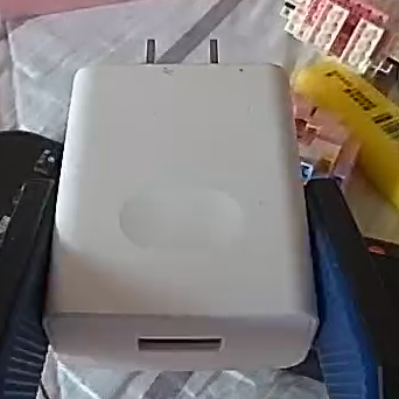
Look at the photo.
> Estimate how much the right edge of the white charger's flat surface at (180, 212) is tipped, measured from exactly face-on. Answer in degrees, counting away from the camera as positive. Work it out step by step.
Normal (right, down, forward): (0.03, -0.57, -0.82)
Result: 1
